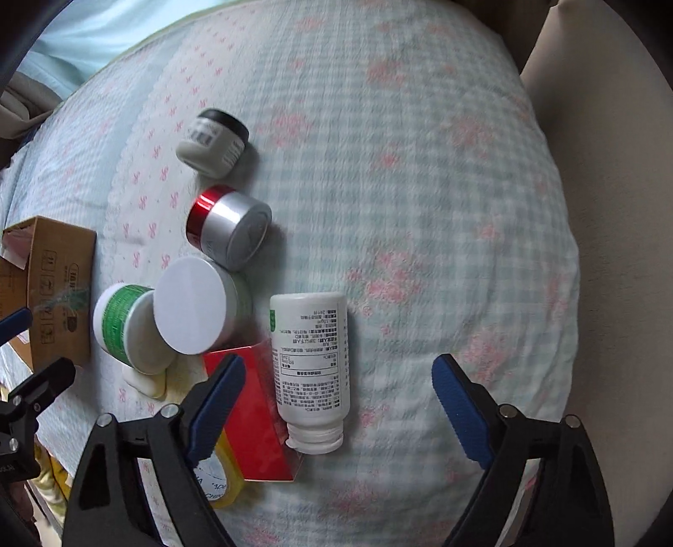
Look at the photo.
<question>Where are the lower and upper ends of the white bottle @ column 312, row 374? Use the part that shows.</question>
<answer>column 317, row 454 and column 308, row 292</answer>
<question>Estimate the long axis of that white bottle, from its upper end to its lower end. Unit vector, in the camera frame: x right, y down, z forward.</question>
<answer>[0.03, 1.00, -0.06]</answer>
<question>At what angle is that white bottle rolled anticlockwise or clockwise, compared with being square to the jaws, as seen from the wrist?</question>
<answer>Anticlockwise by 2 deg</answer>
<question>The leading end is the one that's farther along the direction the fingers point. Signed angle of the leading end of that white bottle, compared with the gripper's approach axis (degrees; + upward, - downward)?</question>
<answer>75</answer>
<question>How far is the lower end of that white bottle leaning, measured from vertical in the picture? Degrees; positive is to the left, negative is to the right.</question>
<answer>-3</answer>
